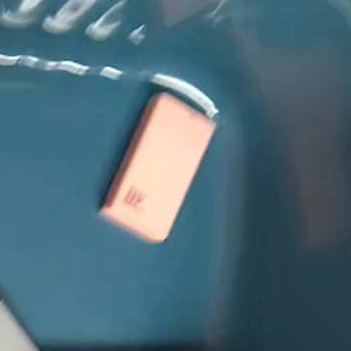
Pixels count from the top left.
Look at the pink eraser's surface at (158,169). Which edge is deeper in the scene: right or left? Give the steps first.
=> Normal (right, down, forward): (0.51, -0.13, -0.85)
Result: right
